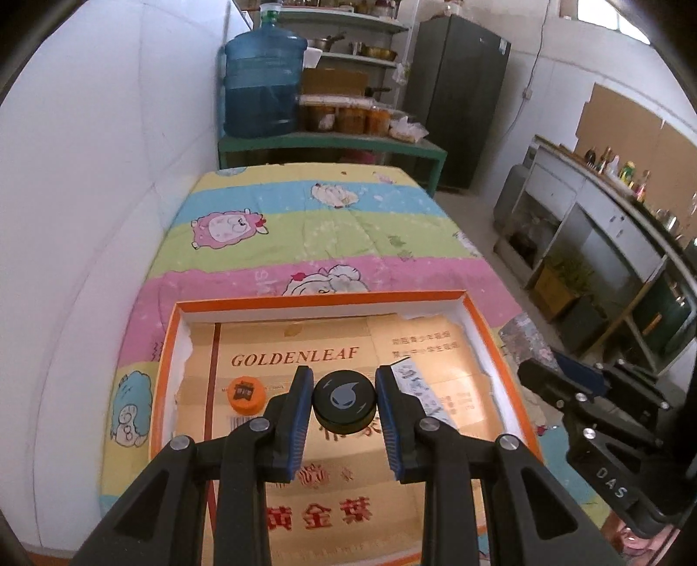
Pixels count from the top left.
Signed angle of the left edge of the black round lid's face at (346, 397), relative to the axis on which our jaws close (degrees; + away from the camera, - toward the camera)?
0
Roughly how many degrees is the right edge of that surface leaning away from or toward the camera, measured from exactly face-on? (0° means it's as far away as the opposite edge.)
2° away from the camera.
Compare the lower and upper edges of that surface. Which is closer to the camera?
The lower edge.
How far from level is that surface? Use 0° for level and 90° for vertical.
6°.
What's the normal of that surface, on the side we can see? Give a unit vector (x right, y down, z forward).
(0.03, -0.70, -0.71)
